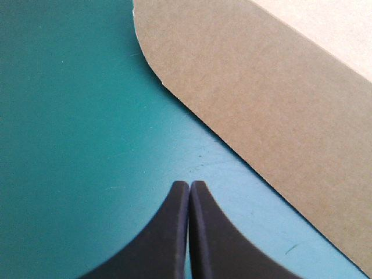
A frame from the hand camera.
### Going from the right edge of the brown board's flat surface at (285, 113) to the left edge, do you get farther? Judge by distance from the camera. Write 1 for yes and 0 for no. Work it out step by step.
Normal (right, down, forward): [-0.51, 0.17, -0.84]
Result: 1

